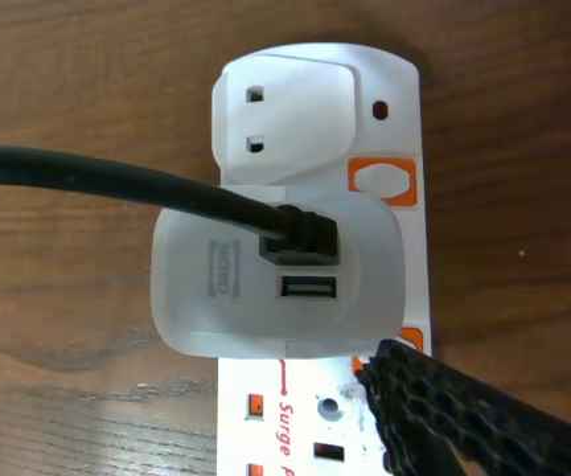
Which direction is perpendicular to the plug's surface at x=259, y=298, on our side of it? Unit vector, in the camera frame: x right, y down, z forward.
(-0.05, -0.06, -1.00)
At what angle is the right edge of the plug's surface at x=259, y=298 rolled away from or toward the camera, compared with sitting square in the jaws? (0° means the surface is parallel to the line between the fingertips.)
21 deg toward
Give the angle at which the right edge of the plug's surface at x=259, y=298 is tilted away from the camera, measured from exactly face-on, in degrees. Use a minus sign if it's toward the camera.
-6
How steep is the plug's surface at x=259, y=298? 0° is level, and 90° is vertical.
3 deg
